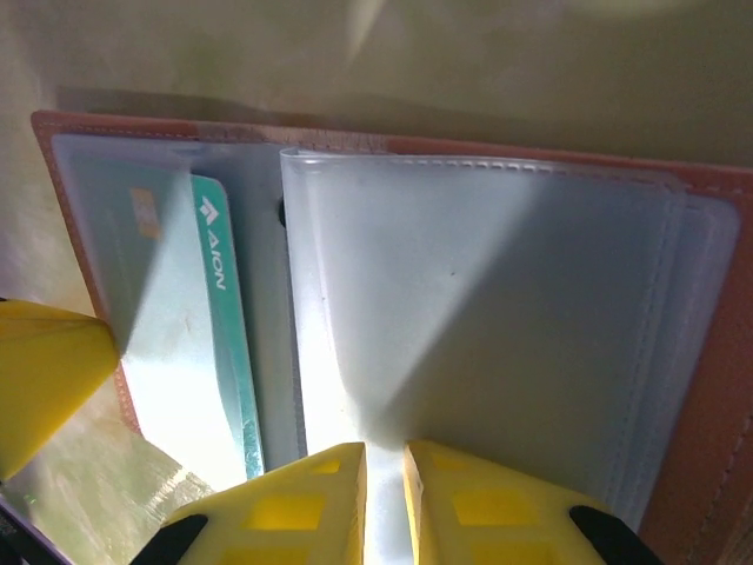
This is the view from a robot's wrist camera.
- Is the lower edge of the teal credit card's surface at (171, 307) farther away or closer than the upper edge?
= farther away
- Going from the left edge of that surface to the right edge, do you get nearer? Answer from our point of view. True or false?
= true
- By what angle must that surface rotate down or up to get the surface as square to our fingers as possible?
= turn it up by 1 degree
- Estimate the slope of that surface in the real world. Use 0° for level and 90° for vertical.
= 4 degrees
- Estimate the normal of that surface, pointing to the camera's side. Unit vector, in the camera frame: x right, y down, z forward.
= x=-0.54, y=0.38, z=-0.75
